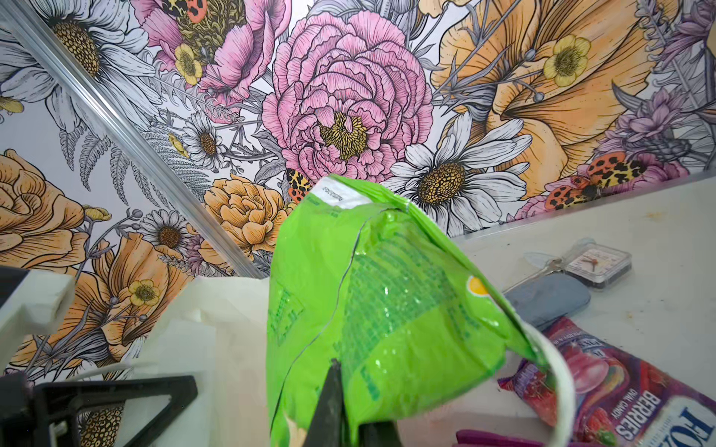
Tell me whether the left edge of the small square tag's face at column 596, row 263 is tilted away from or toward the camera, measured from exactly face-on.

Away

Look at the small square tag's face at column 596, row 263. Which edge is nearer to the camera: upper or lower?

Lower

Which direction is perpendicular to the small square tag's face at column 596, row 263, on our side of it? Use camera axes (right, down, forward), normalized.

(-0.65, -0.65, -0.39)

